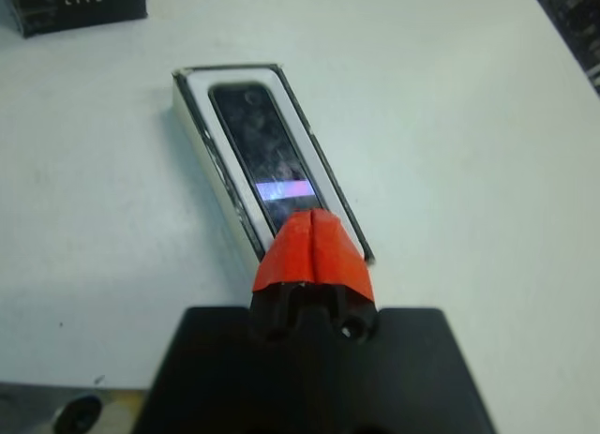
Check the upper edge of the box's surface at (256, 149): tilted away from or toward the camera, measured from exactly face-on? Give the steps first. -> Normal (right, down, forward): (0.37, -0.35, -0.86)
Result: away from the camera
